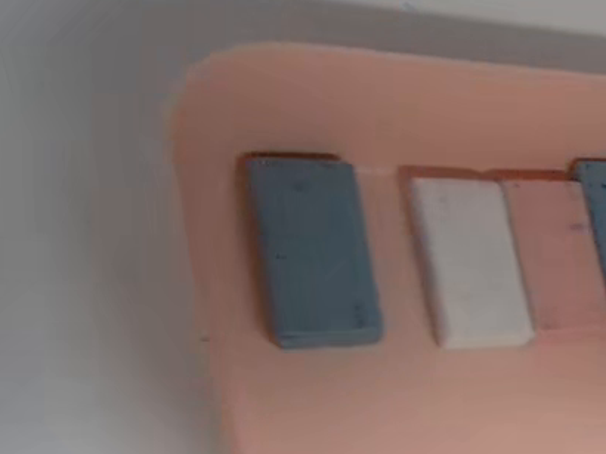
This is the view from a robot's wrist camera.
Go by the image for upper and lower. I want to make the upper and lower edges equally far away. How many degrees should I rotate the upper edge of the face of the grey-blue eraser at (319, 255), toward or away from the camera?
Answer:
turn it 24 deg toward the camera
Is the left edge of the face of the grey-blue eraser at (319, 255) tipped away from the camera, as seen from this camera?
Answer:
no
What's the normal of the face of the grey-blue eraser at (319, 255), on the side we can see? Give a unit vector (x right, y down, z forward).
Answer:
x=0.14, y=-0.42, z=-0.90
